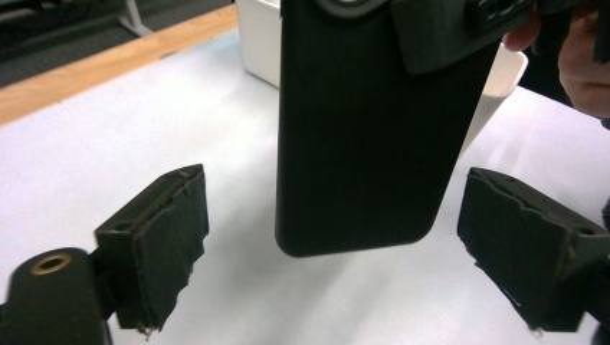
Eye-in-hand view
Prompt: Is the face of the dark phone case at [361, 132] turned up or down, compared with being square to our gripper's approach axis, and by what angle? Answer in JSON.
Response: {"direction": "down", "degrees": 14}

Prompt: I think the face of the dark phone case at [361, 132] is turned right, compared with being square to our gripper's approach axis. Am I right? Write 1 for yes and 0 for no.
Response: 1

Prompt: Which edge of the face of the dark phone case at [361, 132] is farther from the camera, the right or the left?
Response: right

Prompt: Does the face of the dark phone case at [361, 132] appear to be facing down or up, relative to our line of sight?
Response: down

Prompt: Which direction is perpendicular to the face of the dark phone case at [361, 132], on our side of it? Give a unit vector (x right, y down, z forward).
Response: (0.19, 0.51, -0.84)

